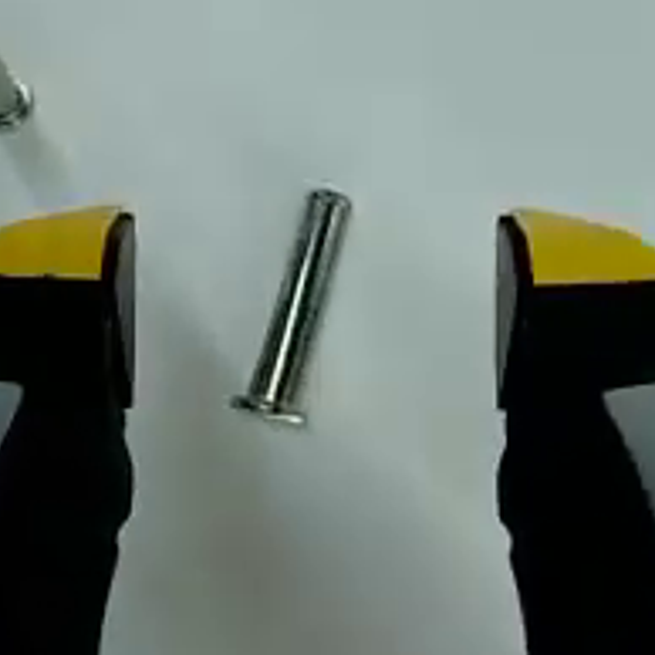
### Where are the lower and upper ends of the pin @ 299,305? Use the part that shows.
263,419 and 332,190

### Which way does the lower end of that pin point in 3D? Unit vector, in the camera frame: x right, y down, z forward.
x=-0.25, y=0.95, z=-0.19

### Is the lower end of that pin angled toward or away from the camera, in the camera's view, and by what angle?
12 deg toward the camera.

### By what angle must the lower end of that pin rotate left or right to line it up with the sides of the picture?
Turn it 17 deg right.

